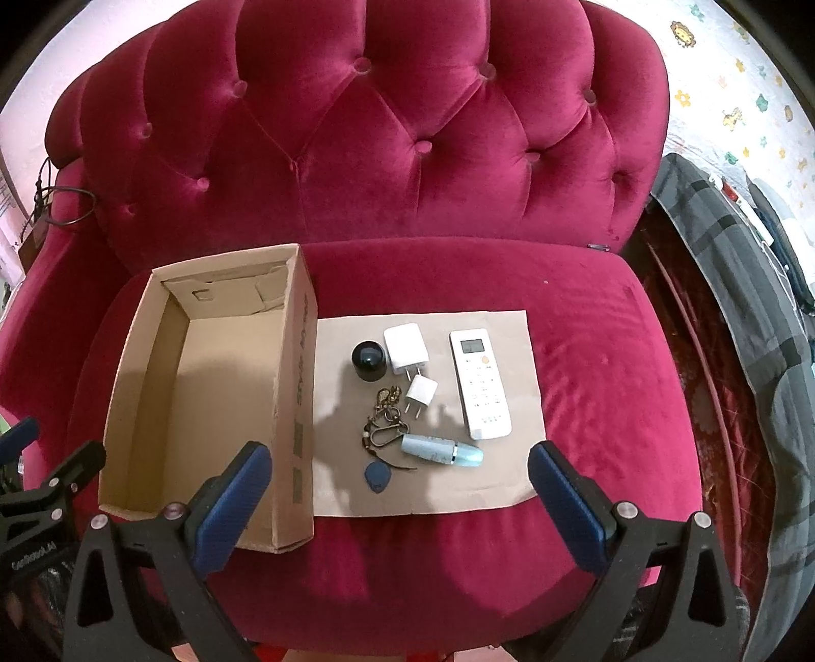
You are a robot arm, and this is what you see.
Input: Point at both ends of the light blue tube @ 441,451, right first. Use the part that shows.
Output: 483,458 and 400,442
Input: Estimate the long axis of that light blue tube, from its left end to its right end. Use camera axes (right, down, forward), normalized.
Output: (0.98, 0.19, -0.10)
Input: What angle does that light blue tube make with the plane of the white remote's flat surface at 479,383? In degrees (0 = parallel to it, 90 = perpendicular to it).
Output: 3°
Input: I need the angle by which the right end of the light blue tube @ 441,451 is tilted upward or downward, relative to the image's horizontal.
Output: 11° downward
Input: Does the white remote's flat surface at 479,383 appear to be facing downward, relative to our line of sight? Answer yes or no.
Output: No
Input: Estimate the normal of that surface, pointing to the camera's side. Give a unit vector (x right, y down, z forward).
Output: (-0.04, -0.56, -0.83)
